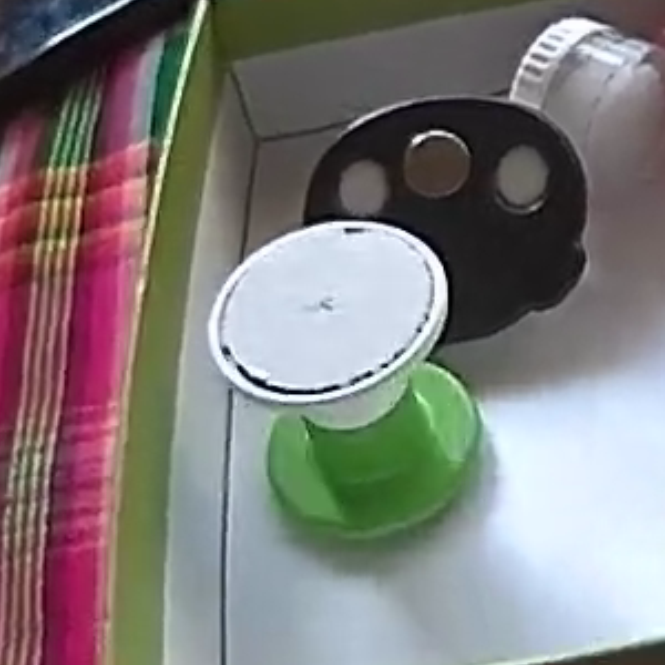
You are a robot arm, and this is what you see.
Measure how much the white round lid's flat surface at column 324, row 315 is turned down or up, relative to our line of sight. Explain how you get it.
Normal (right, down, forward): [-0.26, -0.68, -0.69]
Result: Up by 45°.
